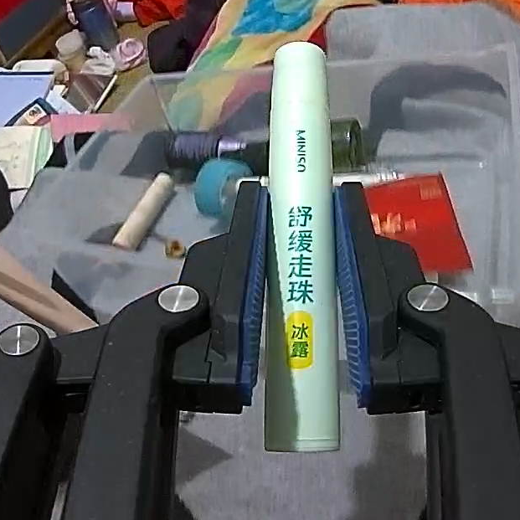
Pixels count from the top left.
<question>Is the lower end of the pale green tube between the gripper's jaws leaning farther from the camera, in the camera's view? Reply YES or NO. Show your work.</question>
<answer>Ends: lower <304, 451>; upper <302, 42>
Axis, upper to lower (right, down, forward): [-0.04, 0.93, -0.37]
Result: NO</answer>
